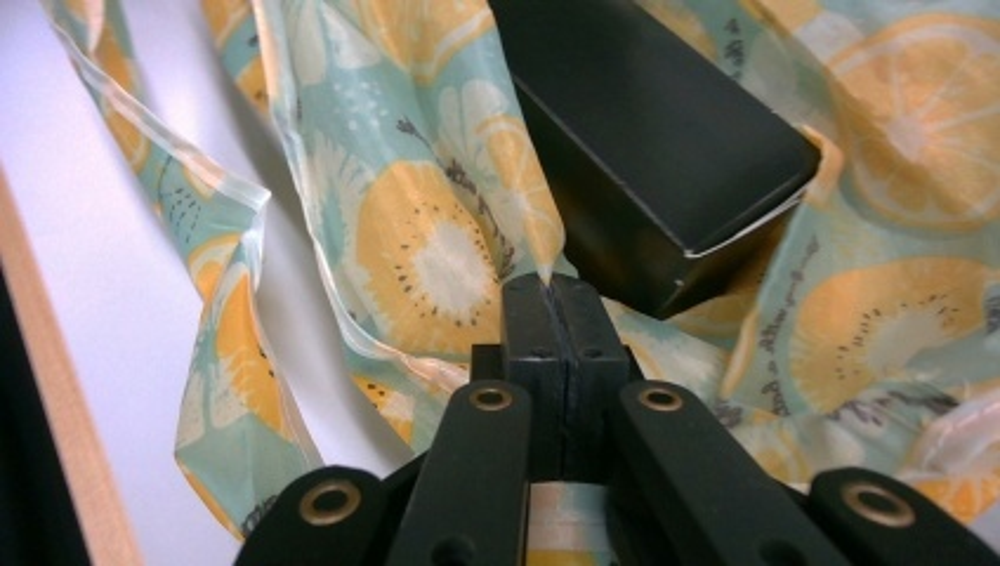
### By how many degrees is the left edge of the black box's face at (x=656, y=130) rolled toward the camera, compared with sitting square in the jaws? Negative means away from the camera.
1

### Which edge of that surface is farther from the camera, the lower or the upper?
The upper edge.

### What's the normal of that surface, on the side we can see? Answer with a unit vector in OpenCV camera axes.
x=0.03, y=-0.43, z=-0.90

